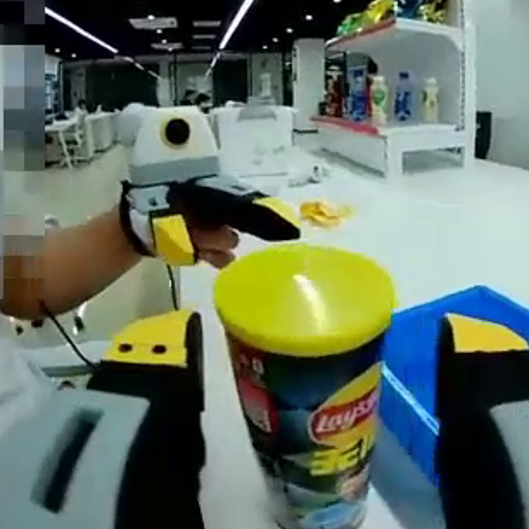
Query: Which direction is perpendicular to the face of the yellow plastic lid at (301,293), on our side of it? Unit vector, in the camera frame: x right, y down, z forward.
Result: [-0.04, -0.84, -0.55]
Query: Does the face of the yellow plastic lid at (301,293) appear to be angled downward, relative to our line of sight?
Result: No
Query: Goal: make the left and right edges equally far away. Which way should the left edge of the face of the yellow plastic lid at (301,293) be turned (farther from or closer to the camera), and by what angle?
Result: 0 degrees
